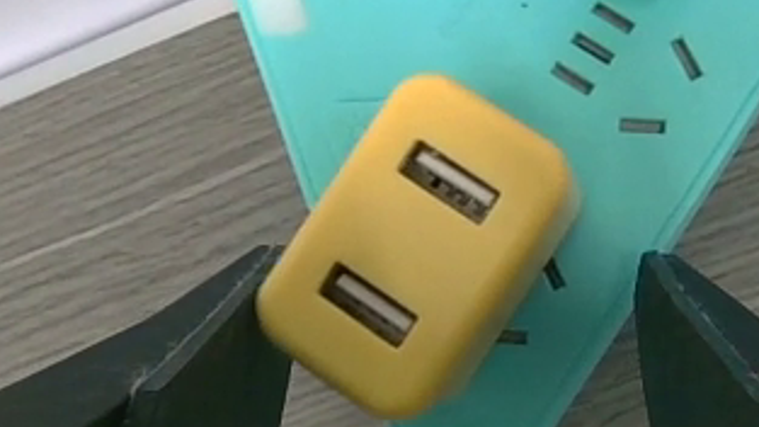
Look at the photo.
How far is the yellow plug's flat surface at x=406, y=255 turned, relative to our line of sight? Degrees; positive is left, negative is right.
5
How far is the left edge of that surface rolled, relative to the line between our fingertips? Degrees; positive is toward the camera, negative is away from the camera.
-1
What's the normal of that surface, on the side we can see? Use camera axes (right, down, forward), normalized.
x=-0.12, y=-0.07, z=-0.99
